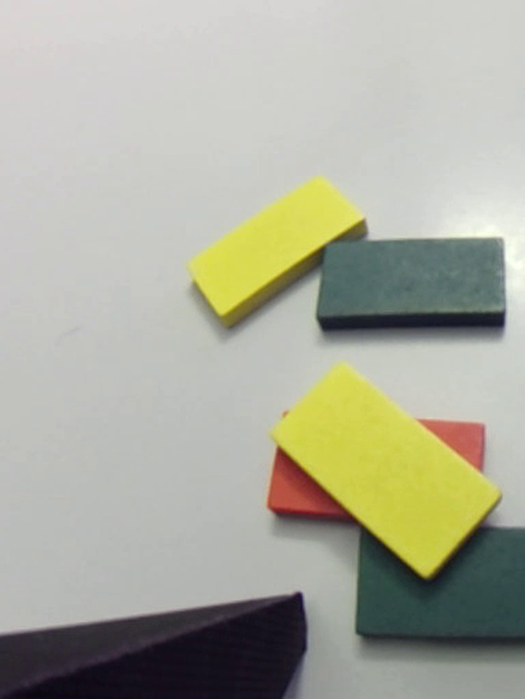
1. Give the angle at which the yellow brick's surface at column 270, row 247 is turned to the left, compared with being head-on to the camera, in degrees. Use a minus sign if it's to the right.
19
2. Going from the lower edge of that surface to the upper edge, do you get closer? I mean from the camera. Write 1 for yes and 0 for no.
0
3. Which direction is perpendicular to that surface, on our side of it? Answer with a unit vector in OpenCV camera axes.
x=-0.28, y=-0.45, z=-0.85
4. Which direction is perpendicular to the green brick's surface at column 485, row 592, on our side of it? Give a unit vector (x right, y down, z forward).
x=-0.29, y=-0.47, z=-0.83
